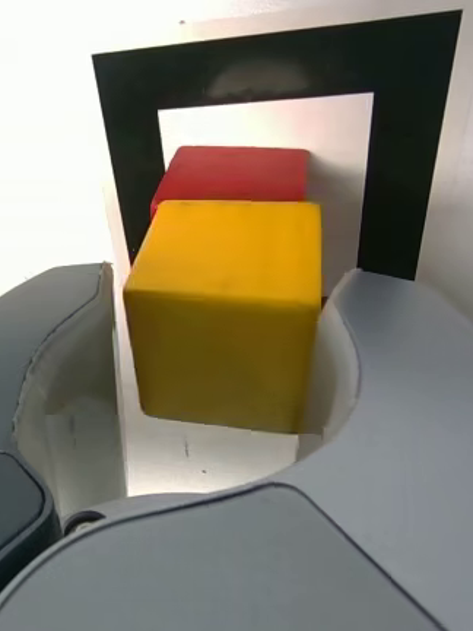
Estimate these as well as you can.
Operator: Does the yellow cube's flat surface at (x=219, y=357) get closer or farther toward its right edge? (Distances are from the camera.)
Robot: Closer.
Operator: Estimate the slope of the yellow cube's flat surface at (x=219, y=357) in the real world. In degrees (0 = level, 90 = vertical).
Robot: 8°.
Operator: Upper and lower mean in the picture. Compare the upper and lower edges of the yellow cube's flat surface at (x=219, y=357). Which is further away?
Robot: The lower edge.
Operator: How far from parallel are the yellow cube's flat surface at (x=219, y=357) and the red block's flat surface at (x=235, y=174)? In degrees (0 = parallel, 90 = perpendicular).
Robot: 86°.
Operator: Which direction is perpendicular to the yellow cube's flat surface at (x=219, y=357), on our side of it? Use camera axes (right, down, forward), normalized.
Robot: x=-0.16, y=0.51, z=-0.85
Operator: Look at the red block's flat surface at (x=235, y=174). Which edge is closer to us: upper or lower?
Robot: The lower edge.
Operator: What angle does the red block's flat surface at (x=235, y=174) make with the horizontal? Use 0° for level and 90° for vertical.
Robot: 87°.
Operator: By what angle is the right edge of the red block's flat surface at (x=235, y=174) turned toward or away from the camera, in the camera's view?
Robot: Away from the camera by 3°.
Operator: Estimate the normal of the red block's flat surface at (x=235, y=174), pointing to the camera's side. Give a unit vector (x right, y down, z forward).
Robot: x=0.05, y=-0.81, z=-0.59
